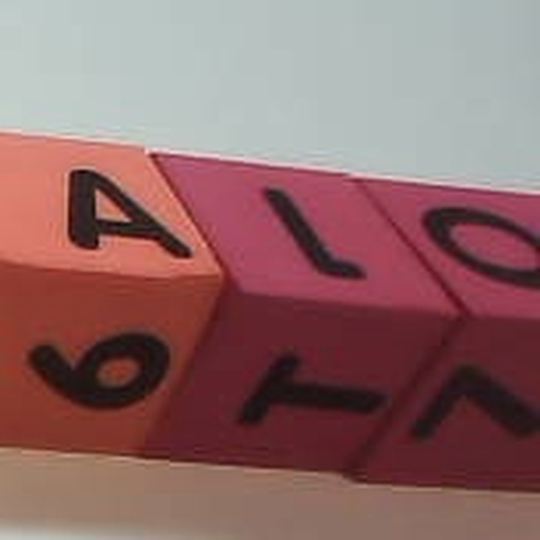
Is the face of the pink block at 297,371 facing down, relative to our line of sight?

Yes

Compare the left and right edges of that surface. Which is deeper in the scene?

The right edge

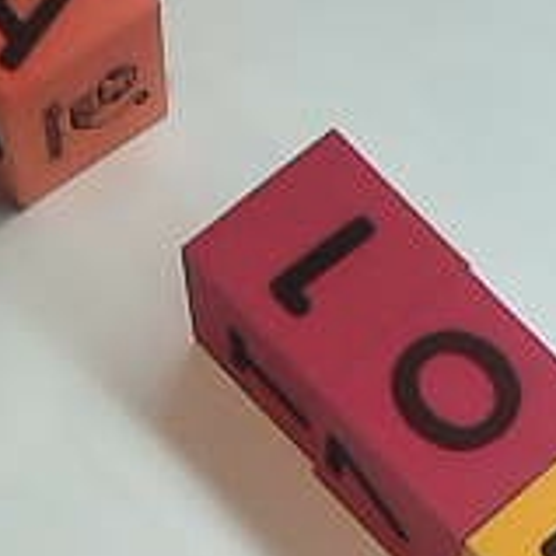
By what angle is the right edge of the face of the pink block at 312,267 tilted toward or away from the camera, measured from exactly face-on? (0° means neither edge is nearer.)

Toward the camera by 1 degree

